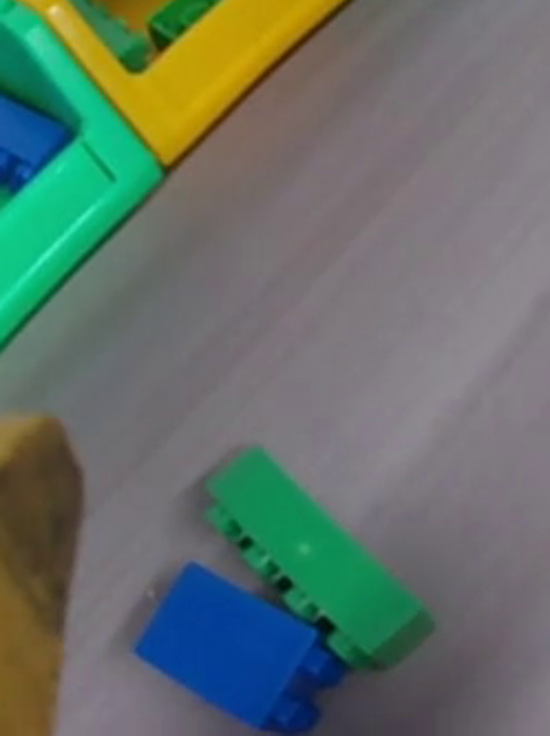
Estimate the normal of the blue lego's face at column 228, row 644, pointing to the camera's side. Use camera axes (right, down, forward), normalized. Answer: [-0.25, -0.42, -0.87]
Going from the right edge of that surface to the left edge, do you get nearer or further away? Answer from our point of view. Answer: Further away.
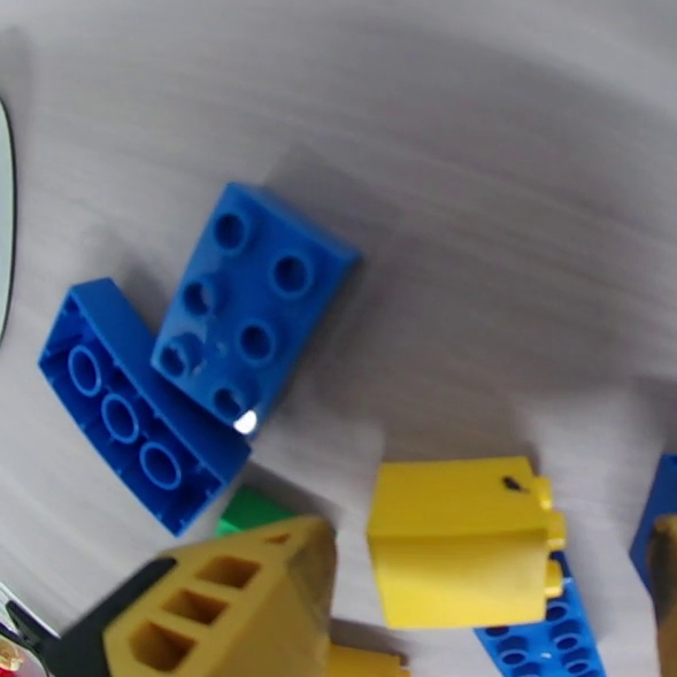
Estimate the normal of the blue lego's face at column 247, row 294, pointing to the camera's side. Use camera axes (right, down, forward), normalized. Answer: [-0.13, 0.24, -0.96]
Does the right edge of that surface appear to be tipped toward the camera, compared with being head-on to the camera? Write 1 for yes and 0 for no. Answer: 1
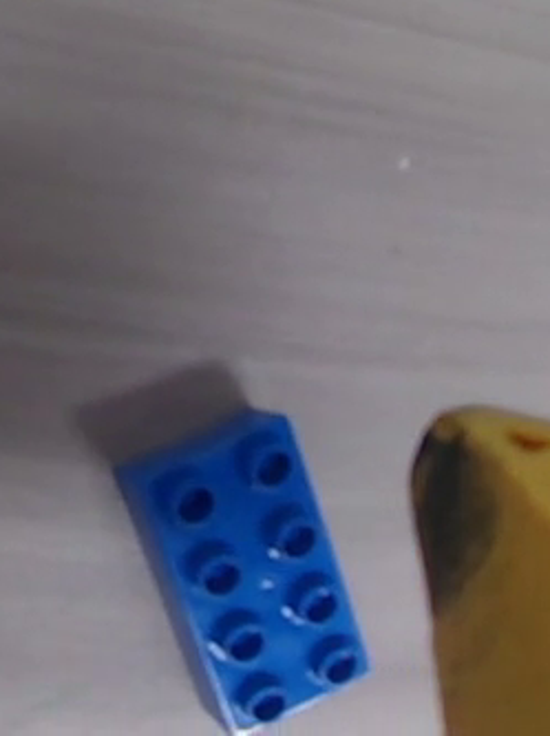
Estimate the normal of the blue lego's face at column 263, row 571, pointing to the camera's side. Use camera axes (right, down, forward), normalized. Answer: [0.39, 0.01, -0.92]
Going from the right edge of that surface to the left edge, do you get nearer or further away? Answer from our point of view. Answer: Nearer.
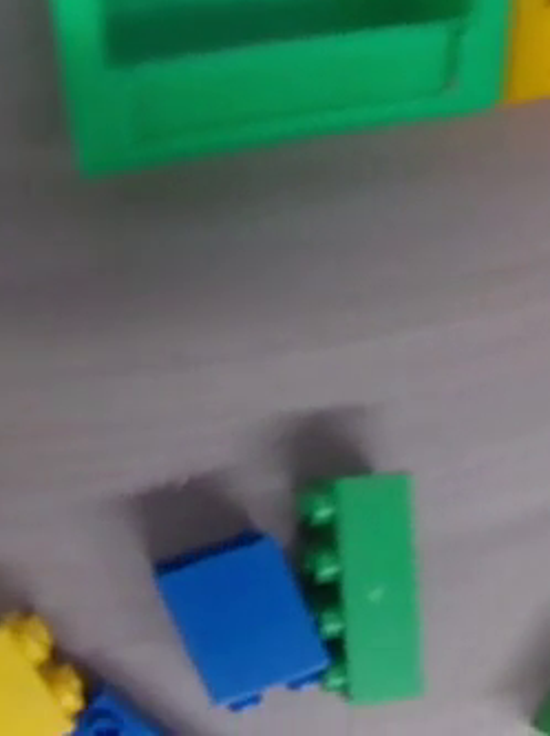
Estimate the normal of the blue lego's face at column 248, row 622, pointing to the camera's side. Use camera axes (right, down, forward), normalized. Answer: [0.16, -0.07, -0.98]
